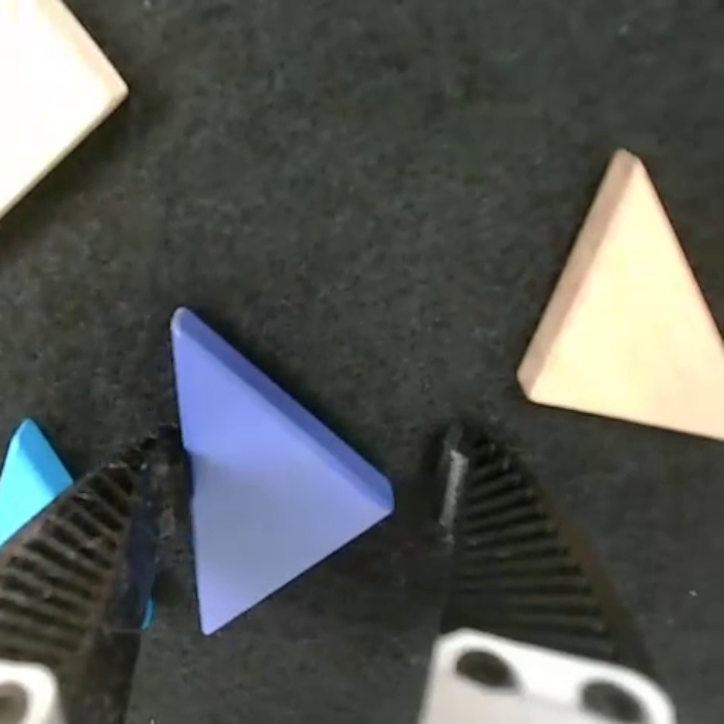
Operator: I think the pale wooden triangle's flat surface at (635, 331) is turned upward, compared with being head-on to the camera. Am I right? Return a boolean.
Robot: False
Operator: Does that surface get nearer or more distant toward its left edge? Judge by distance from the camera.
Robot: Nearer.
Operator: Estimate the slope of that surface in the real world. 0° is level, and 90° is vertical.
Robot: 4 deg.
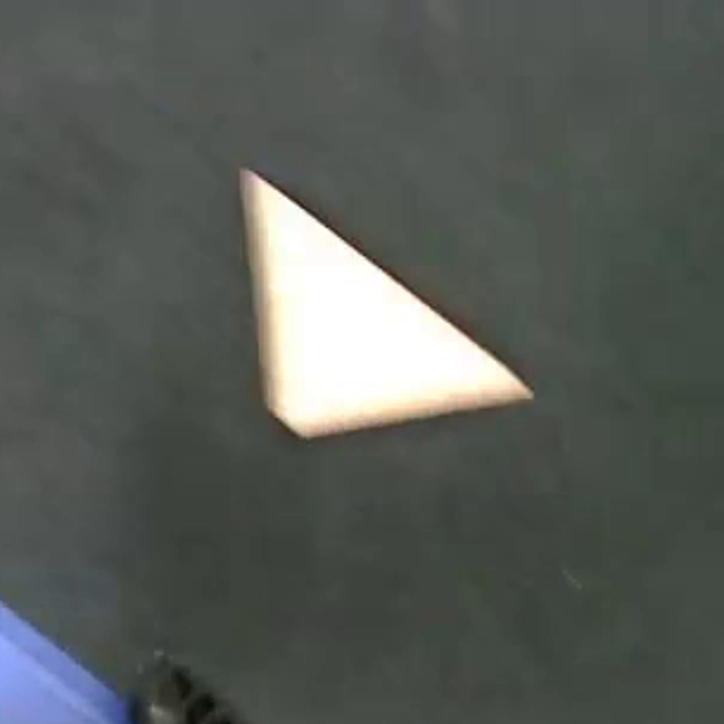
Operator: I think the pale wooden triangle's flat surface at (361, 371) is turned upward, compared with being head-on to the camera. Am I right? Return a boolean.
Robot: False
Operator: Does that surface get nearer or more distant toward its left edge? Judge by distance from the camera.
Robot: Nearer.
